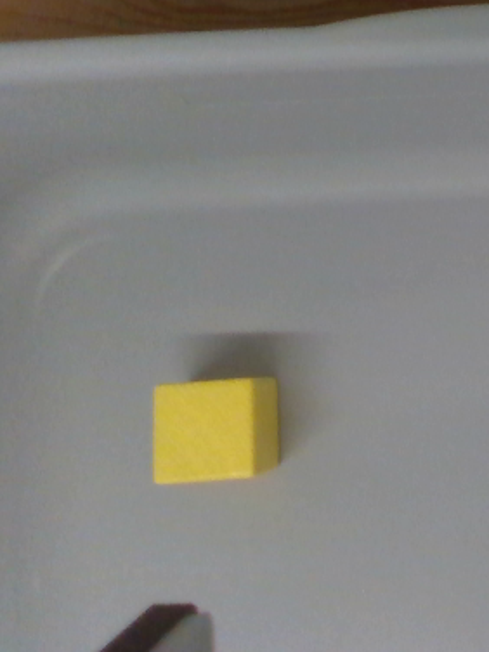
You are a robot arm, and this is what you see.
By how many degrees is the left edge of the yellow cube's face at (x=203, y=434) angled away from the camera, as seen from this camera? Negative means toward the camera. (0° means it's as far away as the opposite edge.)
17
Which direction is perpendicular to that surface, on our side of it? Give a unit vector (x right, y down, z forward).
(-0.26, -0.06, -0.96)
